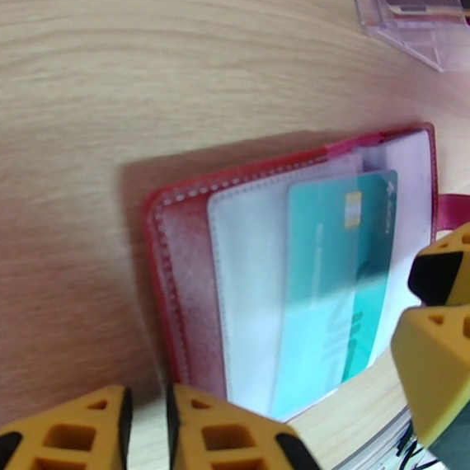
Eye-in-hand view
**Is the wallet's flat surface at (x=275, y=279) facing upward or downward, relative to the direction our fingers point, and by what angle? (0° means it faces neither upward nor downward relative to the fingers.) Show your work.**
Normal (right, down, forward): [0.48, 0.23, -0.85]
Fingers: [-0.24, -0.48, 0.84]
Result: Upward by 15 deg

